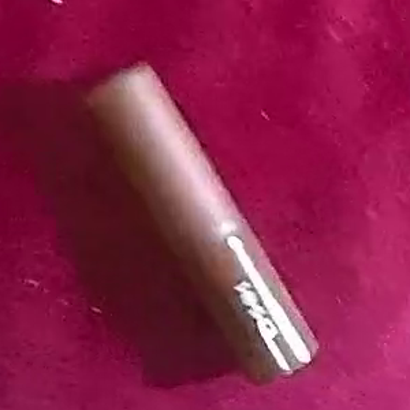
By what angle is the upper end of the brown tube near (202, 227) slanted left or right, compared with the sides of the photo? 33 degrees left
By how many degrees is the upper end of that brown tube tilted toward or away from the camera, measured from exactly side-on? 7 degrees toward the camera
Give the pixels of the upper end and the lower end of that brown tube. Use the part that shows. (108, 80) and (299, 370)
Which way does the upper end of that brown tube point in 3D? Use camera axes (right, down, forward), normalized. x=-0.53, y=-0.84, z=-0.10
